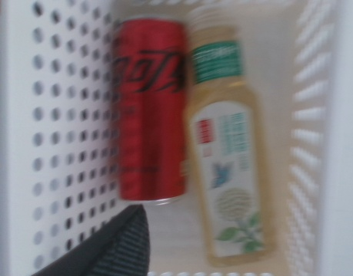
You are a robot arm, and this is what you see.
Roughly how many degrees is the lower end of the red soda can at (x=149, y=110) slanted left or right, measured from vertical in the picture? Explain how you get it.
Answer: Ends: lower (x=146, y=200); upper (x=152, y=18)
Result: Left by 2 degrees
